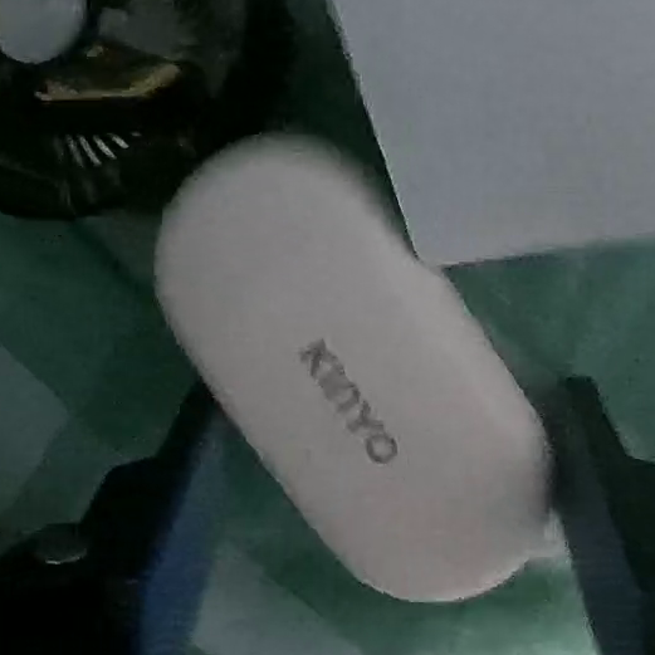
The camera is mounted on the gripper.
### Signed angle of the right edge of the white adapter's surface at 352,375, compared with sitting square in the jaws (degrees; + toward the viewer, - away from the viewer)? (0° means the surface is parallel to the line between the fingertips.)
4

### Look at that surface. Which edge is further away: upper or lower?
lower

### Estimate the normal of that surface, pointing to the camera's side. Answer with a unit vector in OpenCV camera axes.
(-0.15, 0.23, -0.96)

